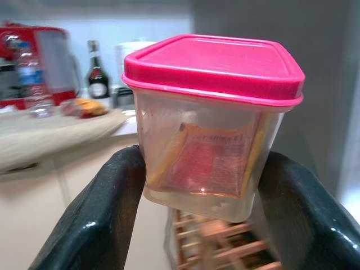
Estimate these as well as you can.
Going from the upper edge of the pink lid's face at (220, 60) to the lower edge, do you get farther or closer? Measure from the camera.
closer
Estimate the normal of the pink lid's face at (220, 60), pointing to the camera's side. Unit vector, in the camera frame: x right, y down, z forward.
(0.03, -0.87, -0.49)
